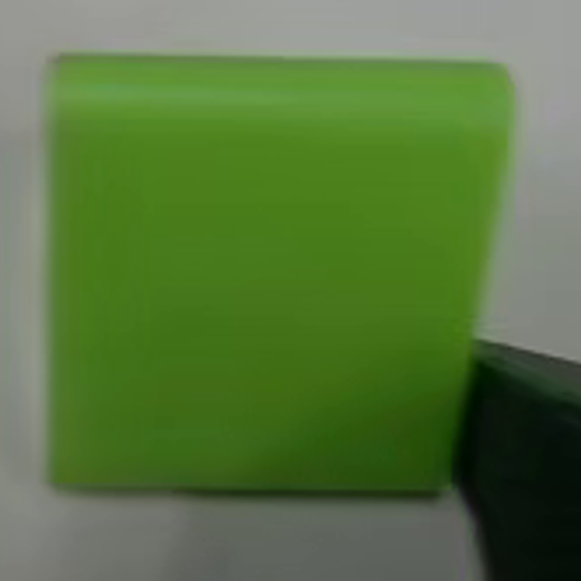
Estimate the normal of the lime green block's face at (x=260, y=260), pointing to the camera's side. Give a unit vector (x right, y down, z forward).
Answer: (0.15, 0.53, -0.83)
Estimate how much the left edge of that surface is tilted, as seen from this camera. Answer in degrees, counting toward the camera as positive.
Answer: 9
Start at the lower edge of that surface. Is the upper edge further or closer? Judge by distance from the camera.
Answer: closer
